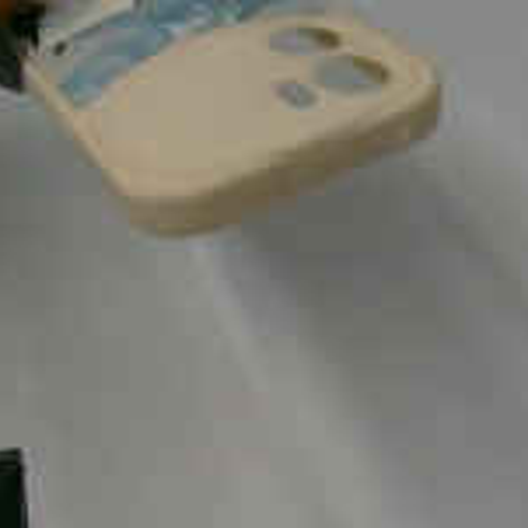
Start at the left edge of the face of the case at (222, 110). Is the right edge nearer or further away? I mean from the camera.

Nearer.

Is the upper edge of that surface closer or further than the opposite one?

Further.

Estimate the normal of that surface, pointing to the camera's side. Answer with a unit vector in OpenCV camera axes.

(-0.14, -0.73, -0.66)

